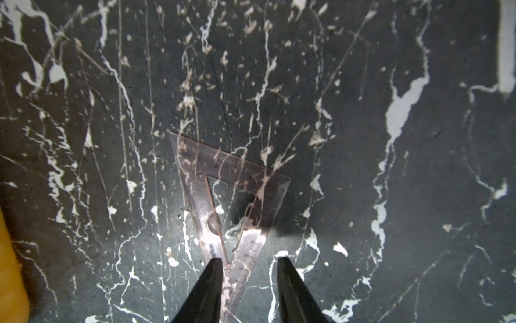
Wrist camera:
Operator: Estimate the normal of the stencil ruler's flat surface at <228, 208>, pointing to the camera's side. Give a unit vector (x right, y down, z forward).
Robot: (-0.01, 0.26, -0.97)
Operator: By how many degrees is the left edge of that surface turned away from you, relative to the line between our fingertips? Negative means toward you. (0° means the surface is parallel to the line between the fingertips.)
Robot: 2
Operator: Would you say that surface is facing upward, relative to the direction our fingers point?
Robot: yes
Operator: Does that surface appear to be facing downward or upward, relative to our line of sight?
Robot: down
